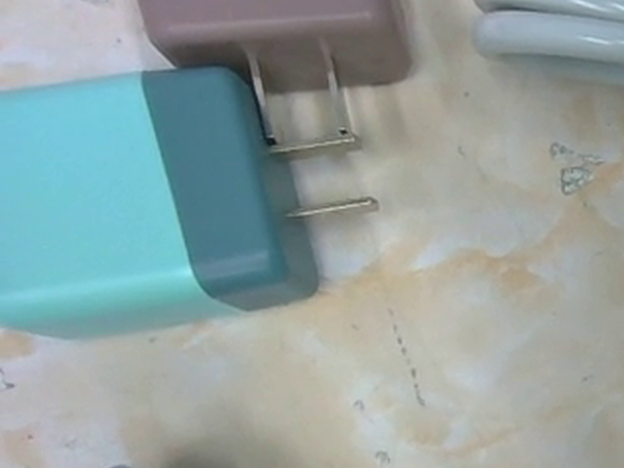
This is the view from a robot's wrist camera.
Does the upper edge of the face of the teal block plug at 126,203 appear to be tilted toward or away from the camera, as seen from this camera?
Away from the camera
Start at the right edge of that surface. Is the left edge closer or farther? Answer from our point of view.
Farther
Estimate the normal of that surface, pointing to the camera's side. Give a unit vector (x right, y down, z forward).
[-0.26, -0.20, -0.94]
